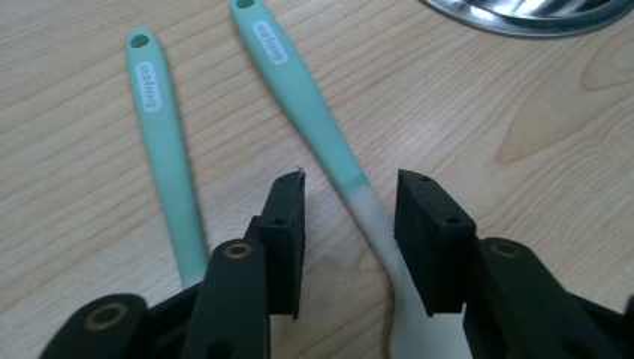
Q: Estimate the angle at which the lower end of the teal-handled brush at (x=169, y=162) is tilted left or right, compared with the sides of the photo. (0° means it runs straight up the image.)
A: Right by 13 degrees.
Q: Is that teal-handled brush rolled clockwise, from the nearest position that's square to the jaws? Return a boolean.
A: False
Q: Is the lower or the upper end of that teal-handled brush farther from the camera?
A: The upper end.
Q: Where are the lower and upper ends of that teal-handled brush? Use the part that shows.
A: (x=197, y=283) and (x=138, y=29)
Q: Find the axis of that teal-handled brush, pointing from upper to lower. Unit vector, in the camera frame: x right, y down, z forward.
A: x=0.33, y=0.91, z=-0.27
